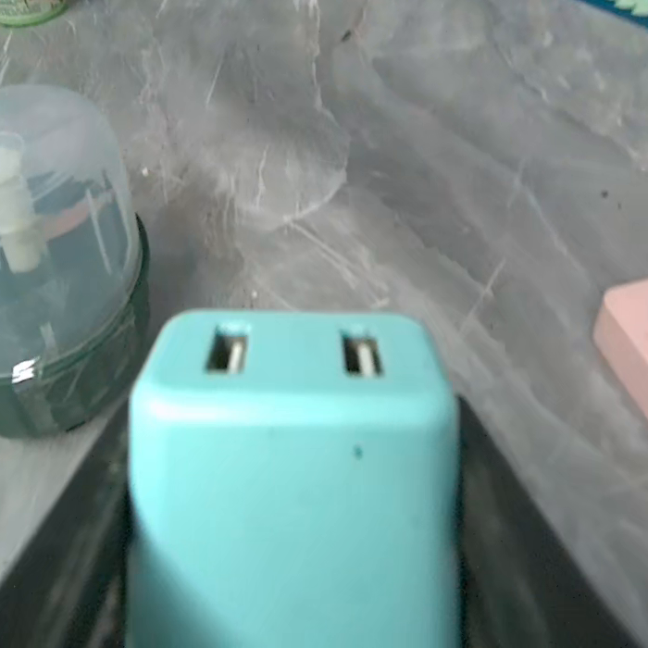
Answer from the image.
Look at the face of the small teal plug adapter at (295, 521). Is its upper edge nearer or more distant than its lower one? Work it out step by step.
Normal (right, down, forward): (0.06, 0.32, -0.95)
Result: nearer

